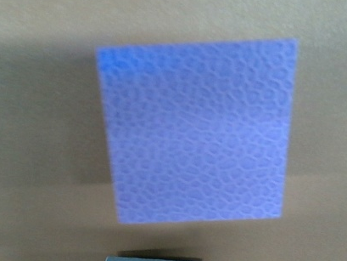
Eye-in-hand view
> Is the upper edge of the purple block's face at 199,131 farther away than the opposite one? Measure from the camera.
no
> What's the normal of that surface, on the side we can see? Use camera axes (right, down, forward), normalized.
[0.00, 0.22, -0.98]
